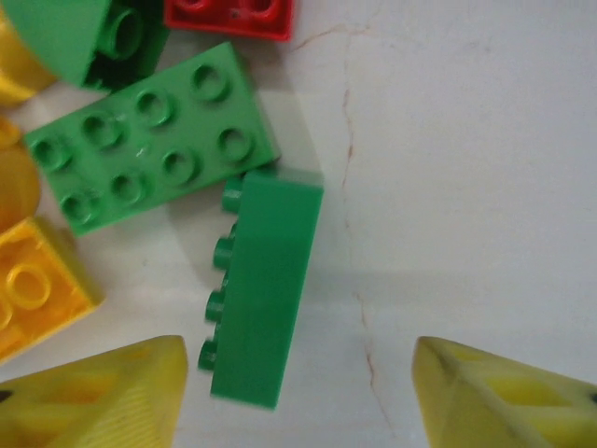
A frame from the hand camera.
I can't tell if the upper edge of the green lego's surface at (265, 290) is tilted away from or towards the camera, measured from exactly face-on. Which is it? towards
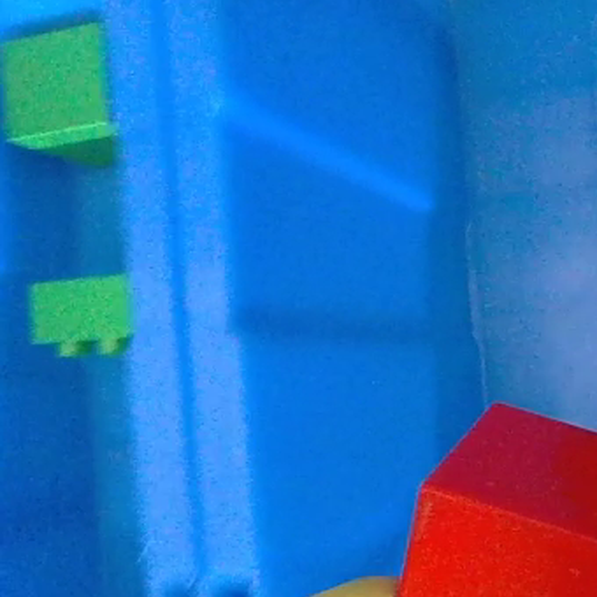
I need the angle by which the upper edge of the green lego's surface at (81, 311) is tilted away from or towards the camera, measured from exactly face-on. 6° away
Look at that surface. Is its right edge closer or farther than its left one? closer
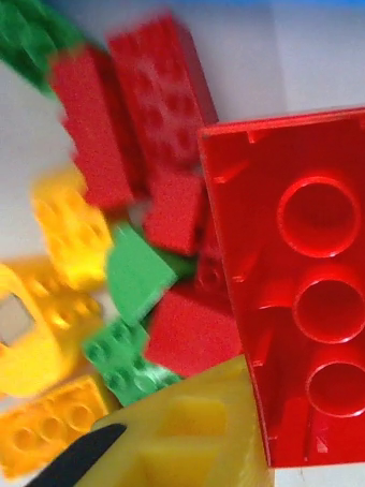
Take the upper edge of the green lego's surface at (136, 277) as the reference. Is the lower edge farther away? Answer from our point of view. yes
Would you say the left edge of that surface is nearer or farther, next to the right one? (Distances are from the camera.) farther
